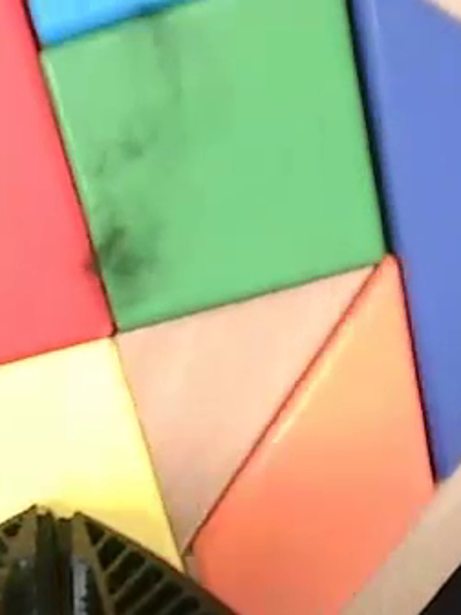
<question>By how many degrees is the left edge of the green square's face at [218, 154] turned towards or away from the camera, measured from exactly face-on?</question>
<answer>Towards by 4°</answer>
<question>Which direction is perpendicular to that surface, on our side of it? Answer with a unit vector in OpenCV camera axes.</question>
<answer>x=0.09, y=0.21, z=-0.97</answer>
